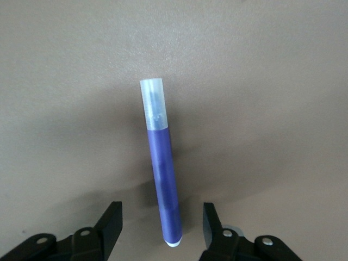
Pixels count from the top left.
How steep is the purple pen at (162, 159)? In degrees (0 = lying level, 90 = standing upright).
1°.
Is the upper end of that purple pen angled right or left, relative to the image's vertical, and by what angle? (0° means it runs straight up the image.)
Left by 8°.
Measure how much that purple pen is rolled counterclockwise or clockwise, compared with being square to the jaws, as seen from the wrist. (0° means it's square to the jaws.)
Counterclockwise by 6°.
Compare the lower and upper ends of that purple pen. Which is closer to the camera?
Upper.
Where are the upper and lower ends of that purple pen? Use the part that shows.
(150, 78) and (175, 246)
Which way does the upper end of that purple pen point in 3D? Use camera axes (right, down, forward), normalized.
[-0.13, -0.97, -0.19]
